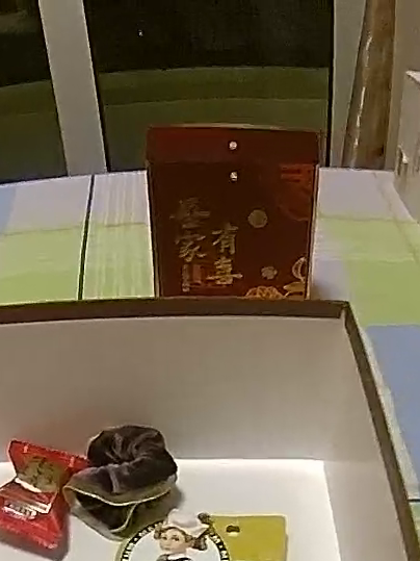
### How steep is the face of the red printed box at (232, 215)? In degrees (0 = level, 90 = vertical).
88°.

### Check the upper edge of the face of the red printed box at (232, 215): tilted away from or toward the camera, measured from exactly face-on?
Toward.

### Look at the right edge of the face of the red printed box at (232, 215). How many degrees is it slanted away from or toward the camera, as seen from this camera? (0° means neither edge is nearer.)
4° away.

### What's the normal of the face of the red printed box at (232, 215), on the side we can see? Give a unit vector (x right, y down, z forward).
x=0.03, y=0.51, z=-0.86

